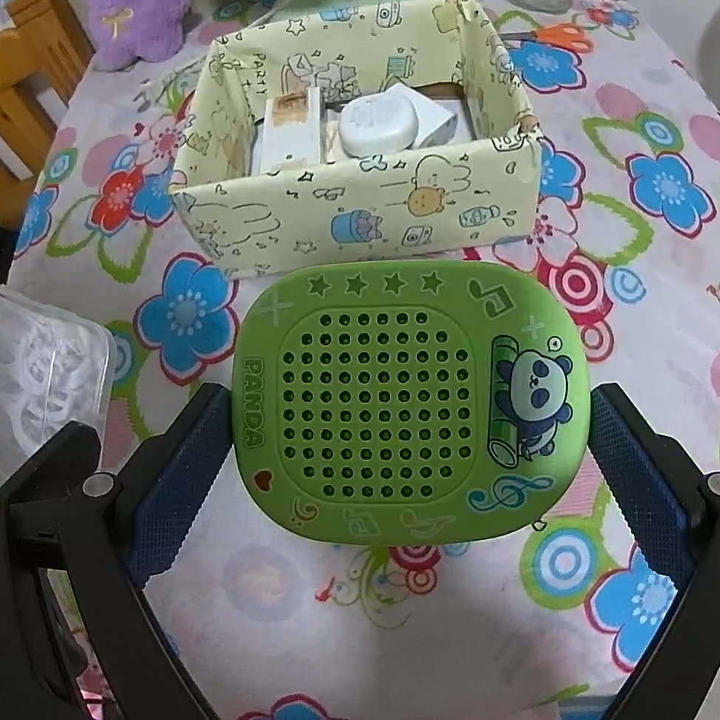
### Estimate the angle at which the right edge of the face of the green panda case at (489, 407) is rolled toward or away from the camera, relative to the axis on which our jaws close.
1° toward the camera

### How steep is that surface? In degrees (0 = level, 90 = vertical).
12°

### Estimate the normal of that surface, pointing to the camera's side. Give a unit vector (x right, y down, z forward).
x=-0.13, y=-0.07, z=-0.99

